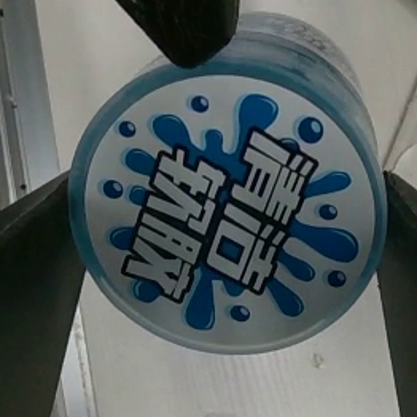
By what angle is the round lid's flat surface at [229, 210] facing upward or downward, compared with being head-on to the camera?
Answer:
downward by 27°
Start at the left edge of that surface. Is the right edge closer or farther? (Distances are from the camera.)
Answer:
closer
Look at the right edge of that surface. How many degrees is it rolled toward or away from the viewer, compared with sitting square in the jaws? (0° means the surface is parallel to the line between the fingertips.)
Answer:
toward the viewer by 5°
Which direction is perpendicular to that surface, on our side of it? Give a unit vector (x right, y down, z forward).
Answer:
x=-0.16, y=0.44, z=-0.88
